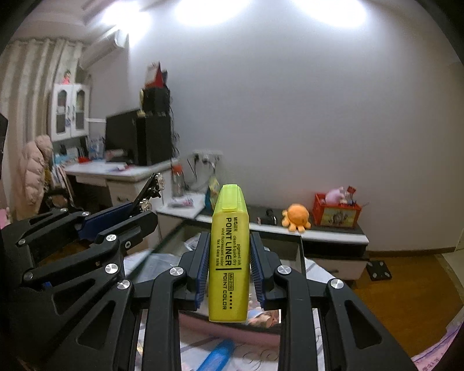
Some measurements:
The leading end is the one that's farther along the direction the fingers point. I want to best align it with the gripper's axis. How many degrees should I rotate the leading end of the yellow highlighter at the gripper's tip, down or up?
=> turn it down by 32 degrees
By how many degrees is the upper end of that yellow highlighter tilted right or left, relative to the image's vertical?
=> right by 1 degree
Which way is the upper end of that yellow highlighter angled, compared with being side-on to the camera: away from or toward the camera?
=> away
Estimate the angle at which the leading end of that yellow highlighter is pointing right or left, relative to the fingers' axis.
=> right by 2 degrees
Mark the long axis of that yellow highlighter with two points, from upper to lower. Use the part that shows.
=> (230, 184) and (227, 322)
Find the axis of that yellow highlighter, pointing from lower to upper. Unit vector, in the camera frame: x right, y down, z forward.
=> x=0.01, y=-0.70, z=0.72
